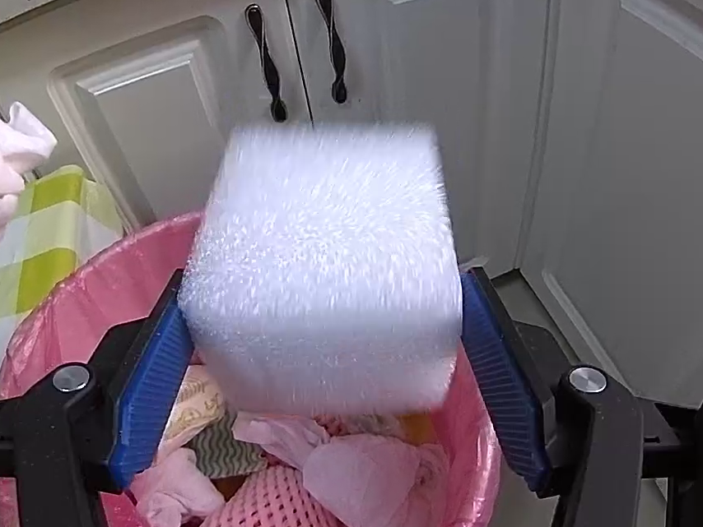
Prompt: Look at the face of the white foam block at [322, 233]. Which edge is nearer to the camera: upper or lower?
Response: Lower

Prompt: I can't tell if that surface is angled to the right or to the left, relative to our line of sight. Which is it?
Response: Left

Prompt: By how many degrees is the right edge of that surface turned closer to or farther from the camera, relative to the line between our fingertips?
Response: 7 deg closer

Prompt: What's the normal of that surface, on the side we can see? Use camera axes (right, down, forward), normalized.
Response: x=-0.08, y=-0.58, z=-0.81

